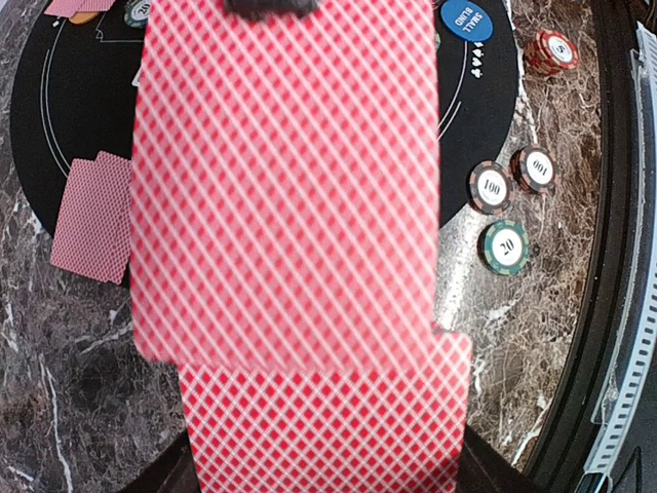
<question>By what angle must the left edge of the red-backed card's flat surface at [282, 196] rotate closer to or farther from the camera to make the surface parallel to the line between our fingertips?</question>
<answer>turn it farther from the camera by 3 degrees</answer>
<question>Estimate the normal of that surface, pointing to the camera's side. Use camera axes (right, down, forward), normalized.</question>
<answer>[0.06, 0.10, -0.99]</answer>
